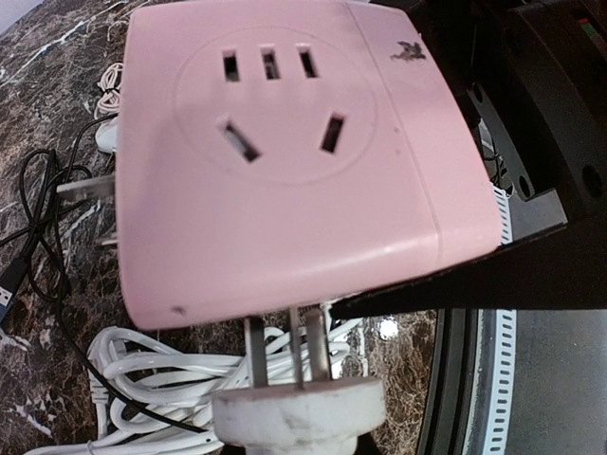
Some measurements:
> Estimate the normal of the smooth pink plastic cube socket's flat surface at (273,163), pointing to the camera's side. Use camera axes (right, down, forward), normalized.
(0.19, -0.27, -0.94)
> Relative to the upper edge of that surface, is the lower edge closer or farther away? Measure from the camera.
closer
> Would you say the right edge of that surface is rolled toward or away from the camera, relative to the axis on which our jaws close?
away from the camera
